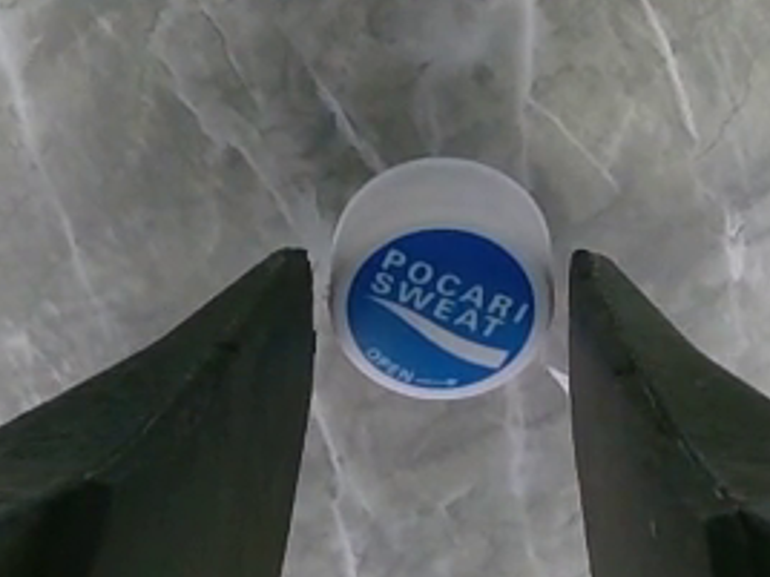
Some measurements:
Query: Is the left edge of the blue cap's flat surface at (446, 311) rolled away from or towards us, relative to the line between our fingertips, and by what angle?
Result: 3° towards us.
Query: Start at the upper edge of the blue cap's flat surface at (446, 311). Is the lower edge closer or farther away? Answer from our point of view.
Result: Farther away.
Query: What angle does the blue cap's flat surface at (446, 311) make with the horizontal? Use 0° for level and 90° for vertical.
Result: 11°.
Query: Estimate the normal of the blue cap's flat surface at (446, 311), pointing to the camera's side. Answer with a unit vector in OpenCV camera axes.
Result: (-0.04, 0.36, -0.93)
